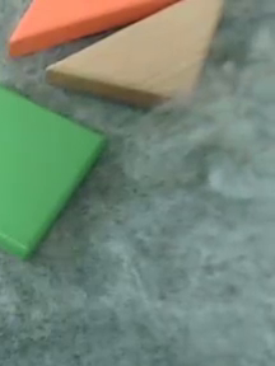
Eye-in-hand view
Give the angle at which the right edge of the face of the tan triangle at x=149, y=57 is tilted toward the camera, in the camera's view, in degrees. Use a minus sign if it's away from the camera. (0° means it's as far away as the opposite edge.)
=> -11
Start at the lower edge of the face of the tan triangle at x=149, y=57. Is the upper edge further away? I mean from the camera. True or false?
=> True
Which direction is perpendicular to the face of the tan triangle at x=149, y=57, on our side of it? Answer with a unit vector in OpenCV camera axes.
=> [0.18, -0.33, -0.93]
